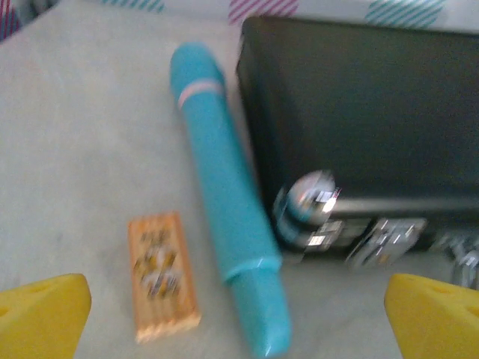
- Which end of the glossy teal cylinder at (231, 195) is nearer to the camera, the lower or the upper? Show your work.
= Ends: lower (277, 354); upper (187, 43)
Axis, upper to lower (right, down, forward): (0.25, 0.79, -0.56)
Result: Lower
